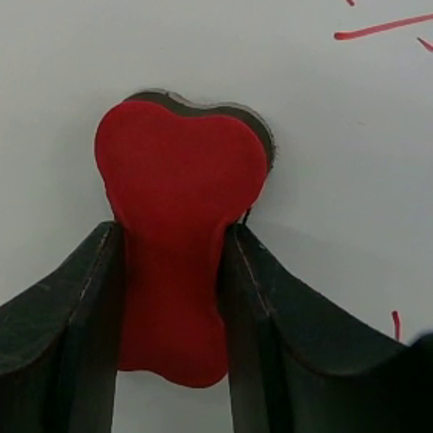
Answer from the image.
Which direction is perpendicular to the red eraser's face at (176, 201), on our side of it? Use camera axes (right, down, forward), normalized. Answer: [-0.07, 0.29, -0.95]
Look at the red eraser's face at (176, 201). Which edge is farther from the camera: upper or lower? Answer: the lower edge
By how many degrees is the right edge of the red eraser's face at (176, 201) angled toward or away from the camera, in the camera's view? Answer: toward the camera by 8°
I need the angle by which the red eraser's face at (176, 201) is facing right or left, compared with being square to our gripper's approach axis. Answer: left by 10°
